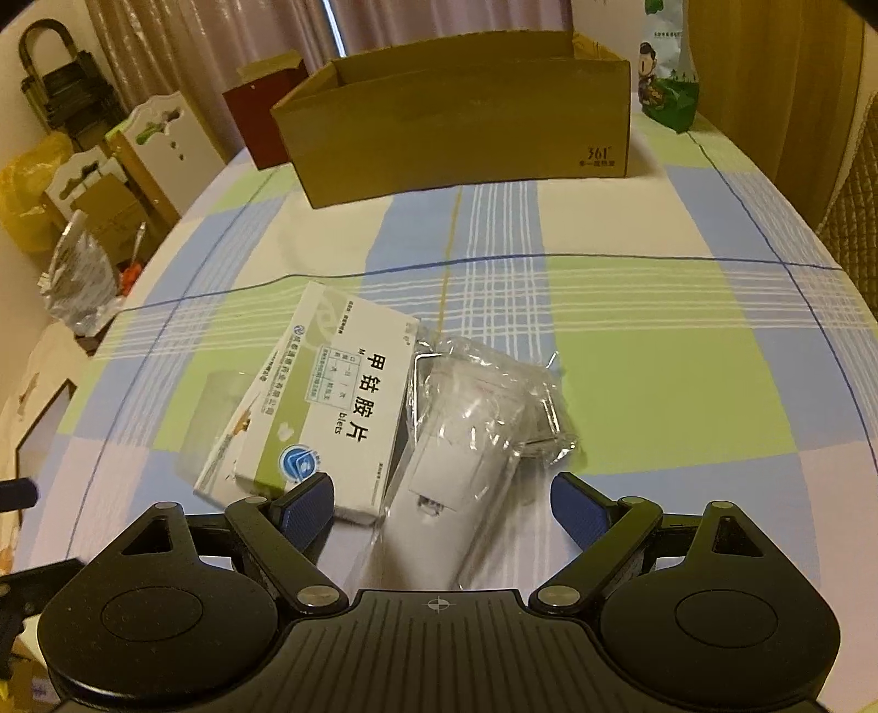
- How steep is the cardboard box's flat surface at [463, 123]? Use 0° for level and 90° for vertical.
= 89 degrees
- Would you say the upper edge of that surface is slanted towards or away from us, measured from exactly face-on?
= towards us
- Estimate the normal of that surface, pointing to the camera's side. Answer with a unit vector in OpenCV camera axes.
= x=-0.05, y=0.80, z=-0.60
